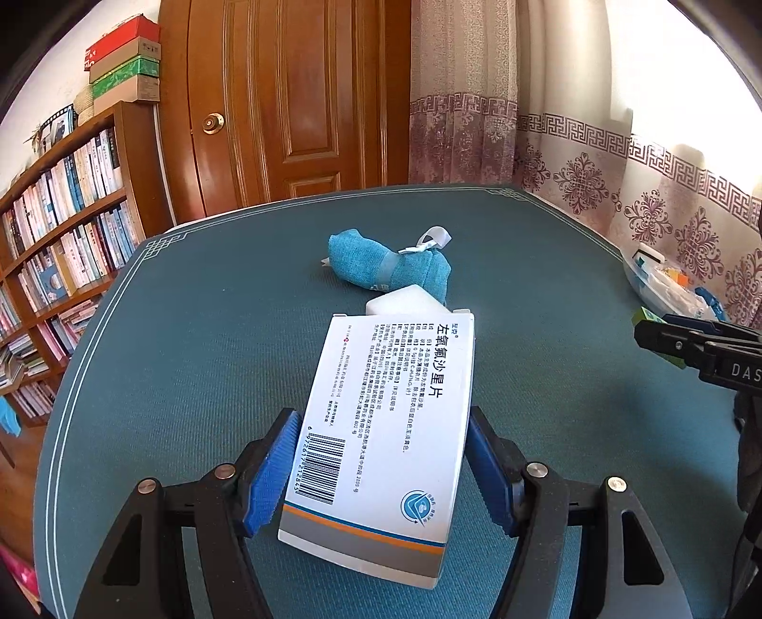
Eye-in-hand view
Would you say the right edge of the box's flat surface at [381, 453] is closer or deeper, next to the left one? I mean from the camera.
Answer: closer
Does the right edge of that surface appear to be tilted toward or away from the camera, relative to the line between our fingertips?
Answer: toward
